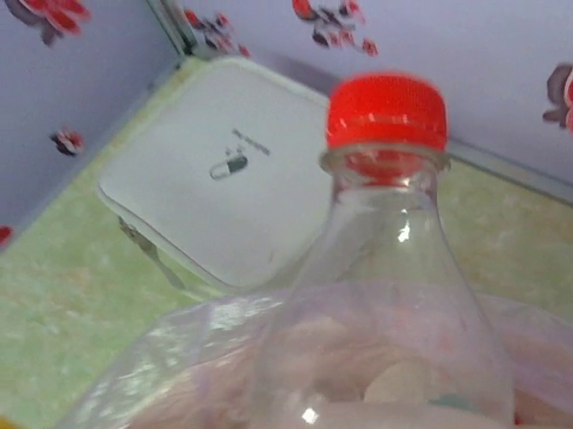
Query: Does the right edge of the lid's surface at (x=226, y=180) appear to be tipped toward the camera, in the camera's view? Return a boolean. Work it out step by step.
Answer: Normal (right, down, forward): (-0.28, -0.52, -0.81)
Result: True
